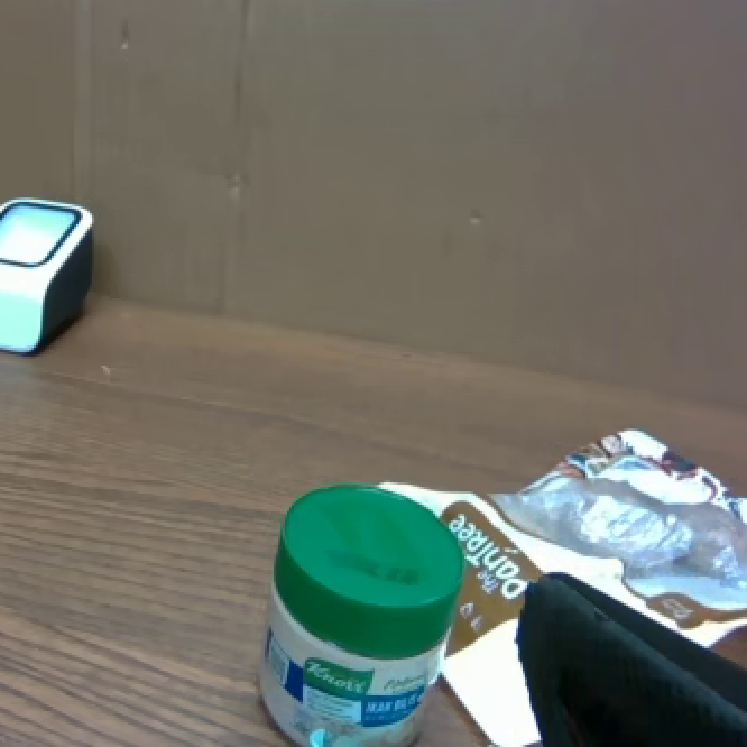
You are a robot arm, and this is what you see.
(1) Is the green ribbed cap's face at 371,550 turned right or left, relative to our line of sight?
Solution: right
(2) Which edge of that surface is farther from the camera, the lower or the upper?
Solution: upper
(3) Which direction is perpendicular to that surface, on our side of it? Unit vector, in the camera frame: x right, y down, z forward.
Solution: [0.16, -0.86, -0.48]
